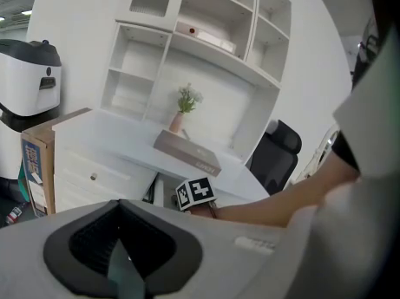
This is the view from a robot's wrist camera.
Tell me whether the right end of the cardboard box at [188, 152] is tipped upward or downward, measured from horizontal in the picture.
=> down
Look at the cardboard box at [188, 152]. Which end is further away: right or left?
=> right
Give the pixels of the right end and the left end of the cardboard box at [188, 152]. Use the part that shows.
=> [222, 167] and [157, 137]
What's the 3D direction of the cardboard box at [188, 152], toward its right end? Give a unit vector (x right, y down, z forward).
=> (0.88, 0.41, 0.24)
